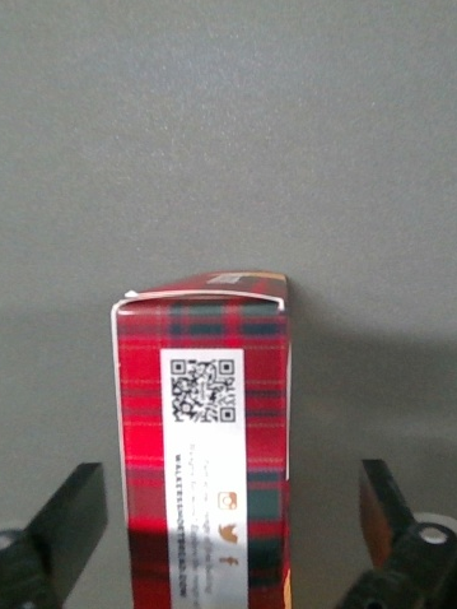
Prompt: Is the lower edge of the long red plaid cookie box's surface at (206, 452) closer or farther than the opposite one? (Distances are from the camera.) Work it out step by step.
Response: Normal (right, down, forward): x=-0.12, y=0.14, z=-0.98
Result: farther

